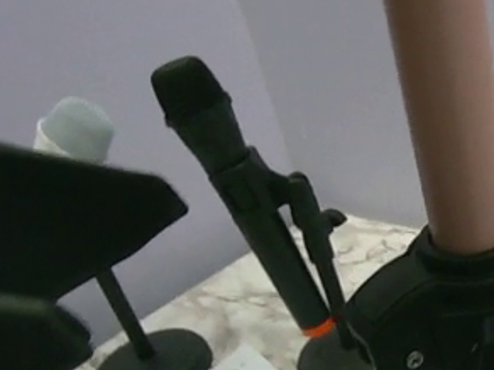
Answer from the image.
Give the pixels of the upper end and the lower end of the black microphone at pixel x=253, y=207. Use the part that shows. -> x=173, y=61 and x=322, y=334
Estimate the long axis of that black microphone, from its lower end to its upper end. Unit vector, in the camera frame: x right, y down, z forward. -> (-0.42, -0.85, -0.33)
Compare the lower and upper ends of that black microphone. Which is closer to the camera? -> the upper end
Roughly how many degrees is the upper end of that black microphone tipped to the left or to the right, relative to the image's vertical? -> to the left by 29°
